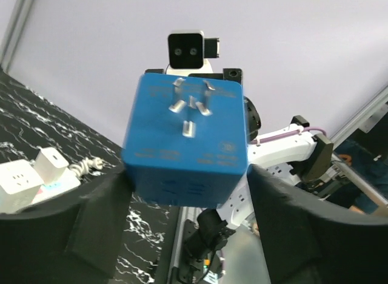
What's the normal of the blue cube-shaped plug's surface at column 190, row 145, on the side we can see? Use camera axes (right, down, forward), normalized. [0.09, -0.49, -0.87]
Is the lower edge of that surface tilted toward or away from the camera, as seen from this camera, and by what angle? Toward the camera by 28°.
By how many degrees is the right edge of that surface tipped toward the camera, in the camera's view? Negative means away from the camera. -5
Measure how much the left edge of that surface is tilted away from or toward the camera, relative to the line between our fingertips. Toward the camera by 5°.
